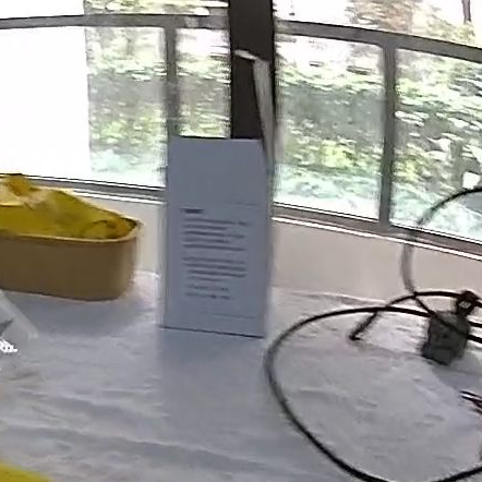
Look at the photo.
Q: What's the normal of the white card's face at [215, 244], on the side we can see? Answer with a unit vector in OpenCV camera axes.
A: x=0.00, y=0.15, z=-0.99
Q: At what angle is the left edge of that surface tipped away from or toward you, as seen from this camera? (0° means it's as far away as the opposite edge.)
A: 2° away
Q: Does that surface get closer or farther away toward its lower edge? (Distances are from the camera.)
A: farther away
